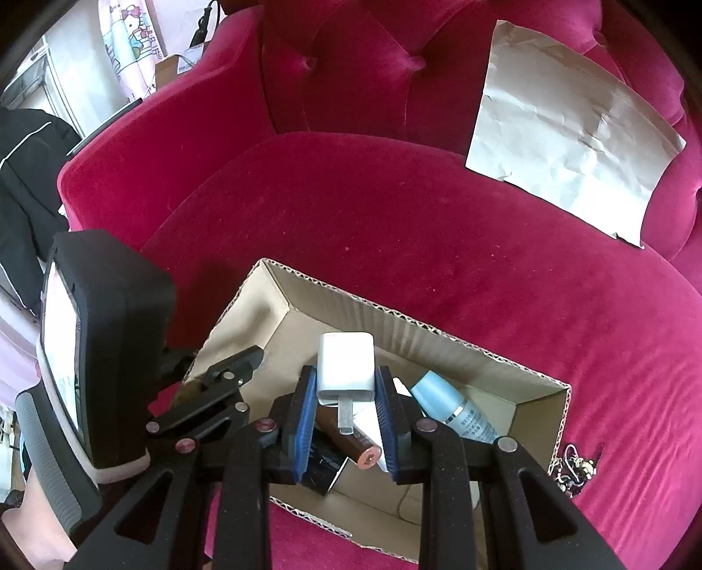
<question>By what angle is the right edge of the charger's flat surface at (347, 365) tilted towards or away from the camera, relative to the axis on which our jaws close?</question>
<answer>2° towards</answer>
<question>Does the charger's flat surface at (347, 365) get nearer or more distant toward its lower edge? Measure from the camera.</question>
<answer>nearer</answer>
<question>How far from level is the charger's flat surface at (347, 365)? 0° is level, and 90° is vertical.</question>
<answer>10°</answer>
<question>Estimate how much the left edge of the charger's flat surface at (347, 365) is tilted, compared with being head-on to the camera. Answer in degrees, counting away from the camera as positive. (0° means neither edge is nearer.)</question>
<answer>2</answer>
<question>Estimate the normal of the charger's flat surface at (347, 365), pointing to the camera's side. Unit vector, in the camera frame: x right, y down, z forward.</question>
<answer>[-0.02, -0.65, -0.76]</answer>
